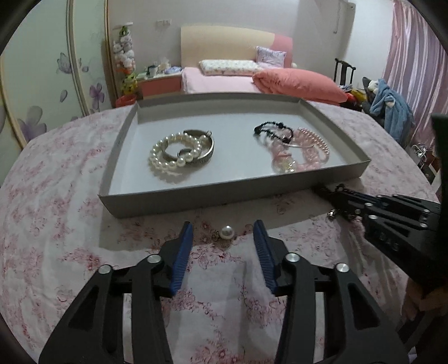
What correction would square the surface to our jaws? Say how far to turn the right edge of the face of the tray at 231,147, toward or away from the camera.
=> turn it toward the camera by 2 deg
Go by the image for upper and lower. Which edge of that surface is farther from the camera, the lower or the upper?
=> upper
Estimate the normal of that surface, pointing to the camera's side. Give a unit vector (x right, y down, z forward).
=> x=0.06, y=-0.66, z=-0.75
